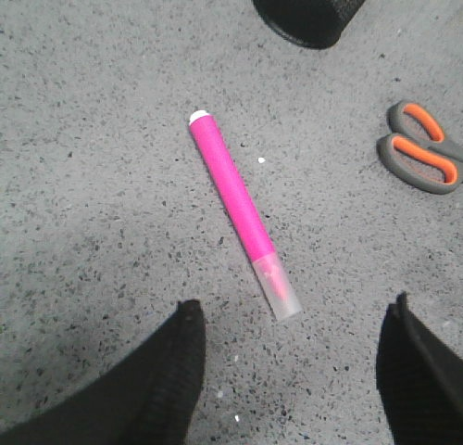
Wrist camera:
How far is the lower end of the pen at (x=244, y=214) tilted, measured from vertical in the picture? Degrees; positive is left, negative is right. -24
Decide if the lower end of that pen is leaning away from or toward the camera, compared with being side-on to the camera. toward the camera
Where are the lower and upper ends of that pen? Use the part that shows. (x=290, y=316) and (x=197, y=111)
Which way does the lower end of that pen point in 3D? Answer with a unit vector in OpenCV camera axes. (0.39, 0.89, -0.23)
